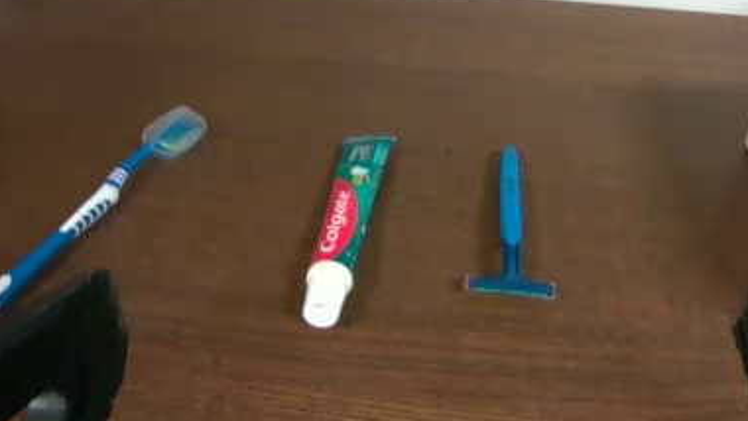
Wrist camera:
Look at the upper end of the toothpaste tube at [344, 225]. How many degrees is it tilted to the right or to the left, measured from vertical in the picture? To the right by 15 degrees.
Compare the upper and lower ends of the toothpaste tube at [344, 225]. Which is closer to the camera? The lower end.
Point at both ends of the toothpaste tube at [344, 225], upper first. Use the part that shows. [369, 130] and [316, 326]
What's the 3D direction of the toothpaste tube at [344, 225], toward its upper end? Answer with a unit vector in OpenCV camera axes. (0.14, -0.64, 0.76)
